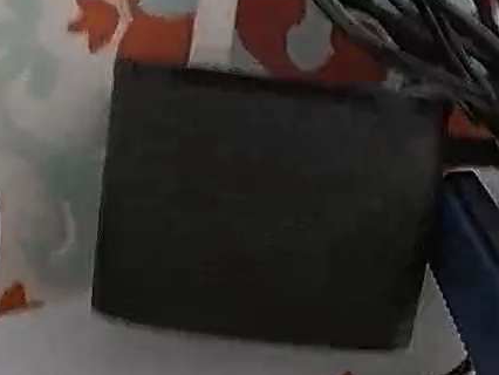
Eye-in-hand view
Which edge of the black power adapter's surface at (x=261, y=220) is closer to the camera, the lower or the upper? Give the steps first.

Normal (right, down, forward): [0.00, 0.10, -1.00]
Result: Upper.

